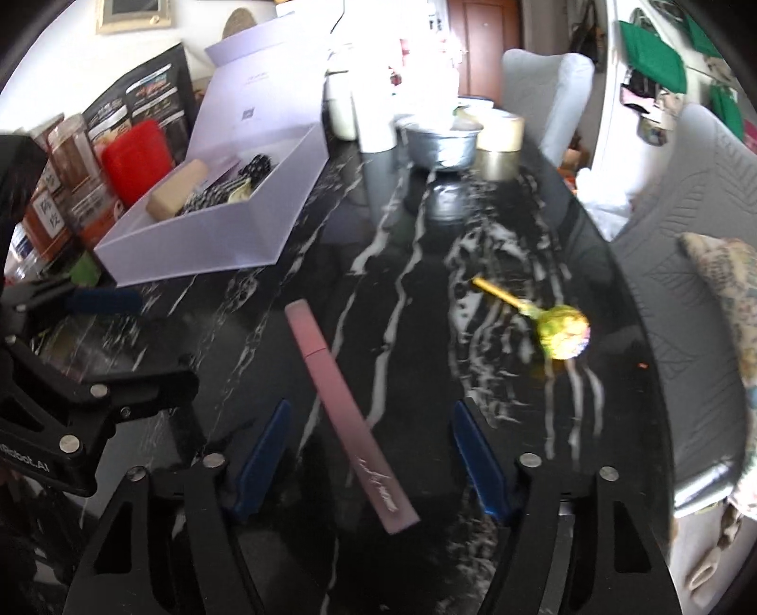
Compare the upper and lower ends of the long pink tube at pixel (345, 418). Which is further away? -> The upper end.
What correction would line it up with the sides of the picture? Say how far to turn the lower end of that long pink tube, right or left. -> Turn it left by 27 deg.
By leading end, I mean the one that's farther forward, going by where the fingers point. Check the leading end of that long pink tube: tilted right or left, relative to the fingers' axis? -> Left.
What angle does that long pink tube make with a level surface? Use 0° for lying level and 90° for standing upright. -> 2 deg.
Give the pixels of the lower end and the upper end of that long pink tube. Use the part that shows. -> (407, 528) and (290, 303)
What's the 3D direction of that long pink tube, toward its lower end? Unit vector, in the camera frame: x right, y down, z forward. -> (0.47, 0.66, -0.58)
